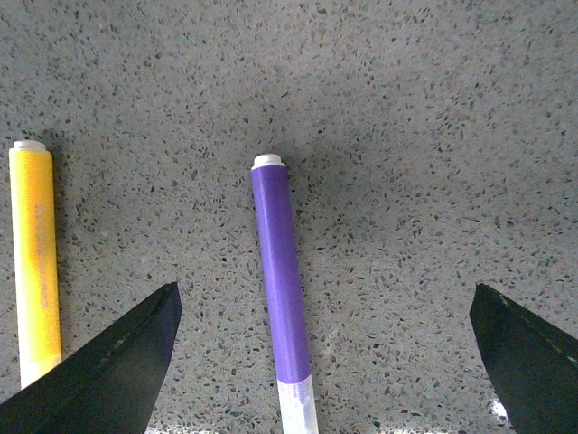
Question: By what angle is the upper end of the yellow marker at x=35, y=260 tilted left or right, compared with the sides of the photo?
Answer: 3 deg left

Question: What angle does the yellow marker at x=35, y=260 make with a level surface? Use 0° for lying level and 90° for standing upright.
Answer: 2 deg

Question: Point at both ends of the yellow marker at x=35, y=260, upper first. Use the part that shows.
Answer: x=30, y=140 and x=41, y=383

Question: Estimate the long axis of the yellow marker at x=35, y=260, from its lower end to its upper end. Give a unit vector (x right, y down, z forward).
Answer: (-0.06, -1.00, 0.04)

